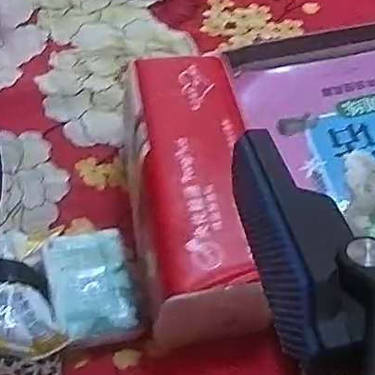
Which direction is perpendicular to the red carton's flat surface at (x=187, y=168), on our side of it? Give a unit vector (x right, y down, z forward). [0.08, -0.54, -0.84]
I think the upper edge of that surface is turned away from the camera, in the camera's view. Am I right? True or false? True
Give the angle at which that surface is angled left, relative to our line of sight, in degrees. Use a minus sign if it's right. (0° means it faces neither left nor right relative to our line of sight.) -5
